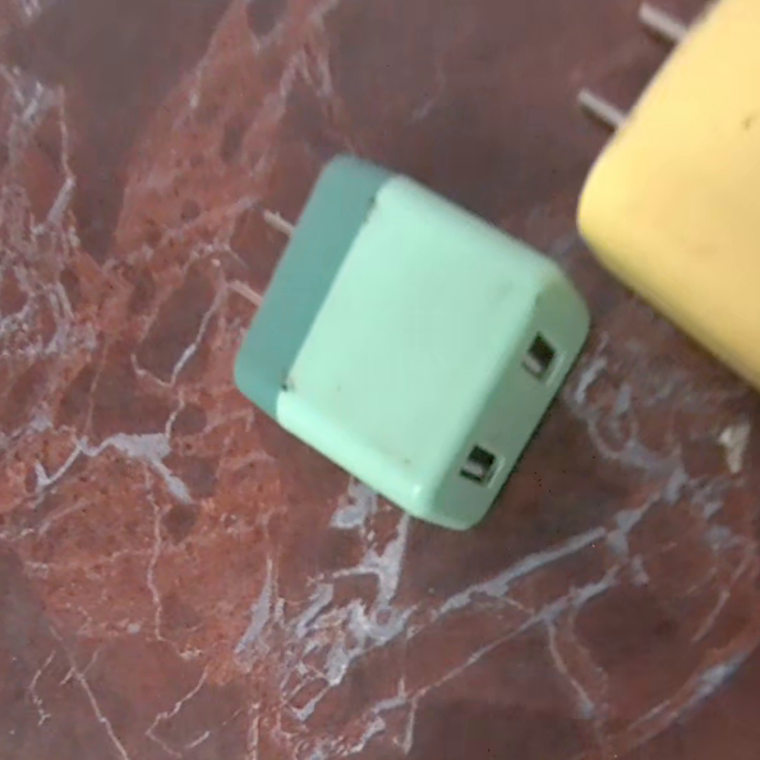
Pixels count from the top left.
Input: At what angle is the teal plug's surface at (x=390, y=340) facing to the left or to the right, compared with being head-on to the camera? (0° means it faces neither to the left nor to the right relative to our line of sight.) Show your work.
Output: Normal (right, down, forward): (-0.45, -0.23, -0.86)
Result: 27 degrees left
